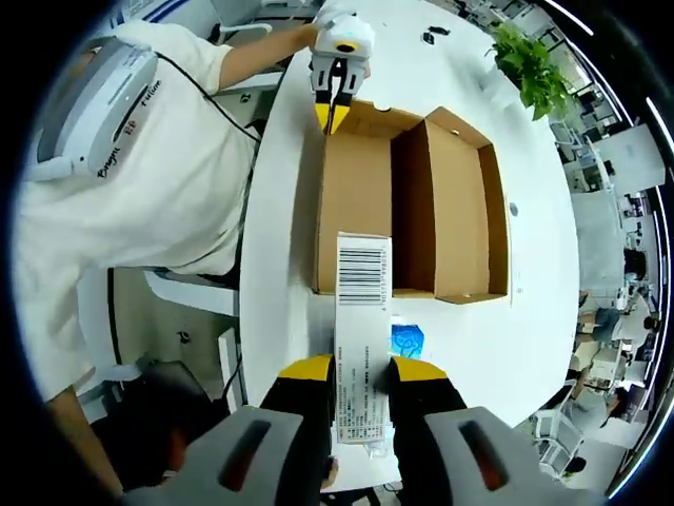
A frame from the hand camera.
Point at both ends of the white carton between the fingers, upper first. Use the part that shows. (364, 233) and (358, 443)
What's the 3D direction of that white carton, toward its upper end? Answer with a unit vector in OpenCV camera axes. (0.03, -0.98, 0.18)
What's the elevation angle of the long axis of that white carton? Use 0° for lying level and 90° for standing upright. 4°
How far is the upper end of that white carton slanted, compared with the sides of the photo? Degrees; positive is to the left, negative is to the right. -1
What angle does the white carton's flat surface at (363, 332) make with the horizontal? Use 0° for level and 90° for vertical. 7°
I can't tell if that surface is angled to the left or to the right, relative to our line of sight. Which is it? right
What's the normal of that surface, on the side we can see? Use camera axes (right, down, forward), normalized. (0.07, -0.17, -0.98)
